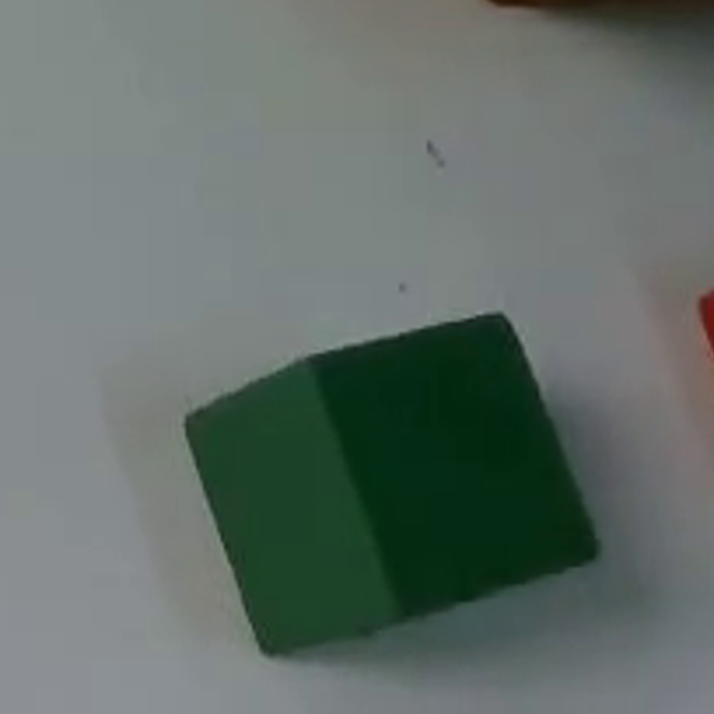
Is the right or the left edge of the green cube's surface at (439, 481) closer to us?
the left edge
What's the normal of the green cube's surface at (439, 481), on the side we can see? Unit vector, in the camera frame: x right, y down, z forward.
[0.53, -0.29, -0.80]
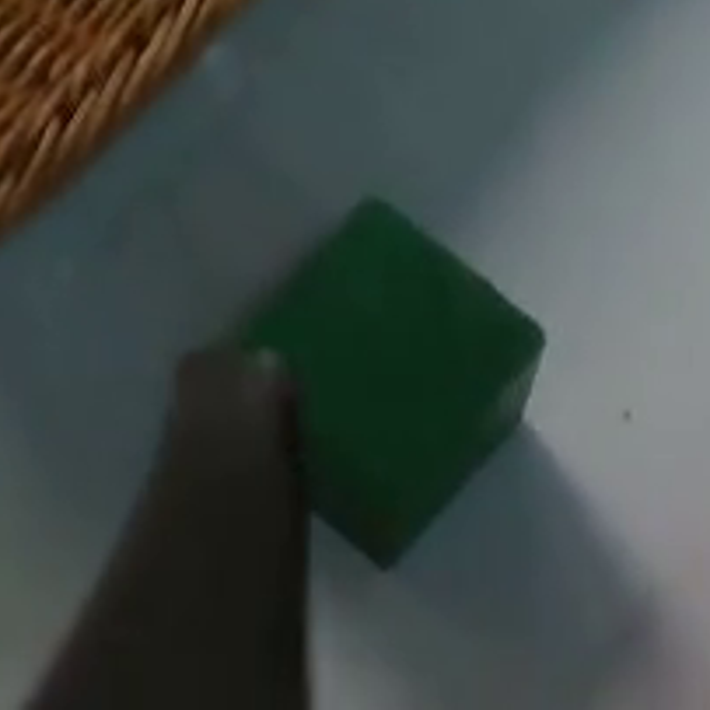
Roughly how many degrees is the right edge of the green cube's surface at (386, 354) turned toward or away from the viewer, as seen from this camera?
away from the viewer by 6 deg
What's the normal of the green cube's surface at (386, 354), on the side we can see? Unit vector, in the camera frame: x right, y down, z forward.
[0.08, -0.35, -0.93]
